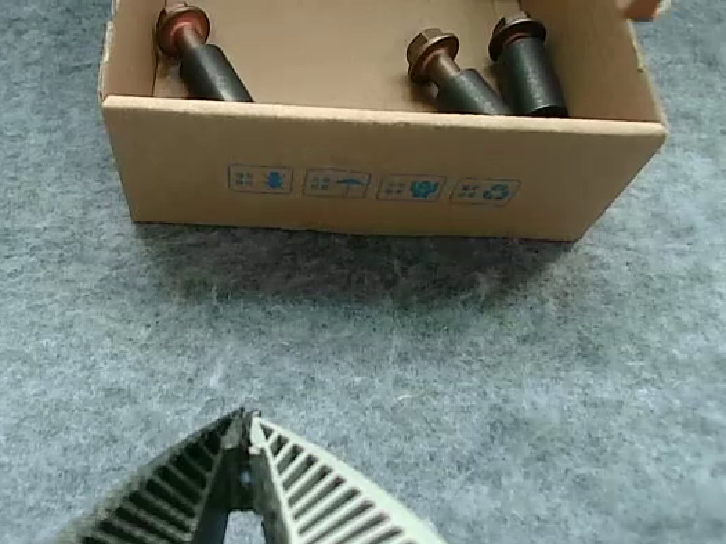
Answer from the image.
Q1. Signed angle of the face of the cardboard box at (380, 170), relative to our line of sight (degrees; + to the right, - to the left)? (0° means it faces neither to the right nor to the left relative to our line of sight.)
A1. 6

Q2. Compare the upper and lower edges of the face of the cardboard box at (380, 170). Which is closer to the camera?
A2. Upper.

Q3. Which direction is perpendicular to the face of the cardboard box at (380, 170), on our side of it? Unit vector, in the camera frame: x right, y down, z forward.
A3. x=0.05, y=0.86, z=-0.51

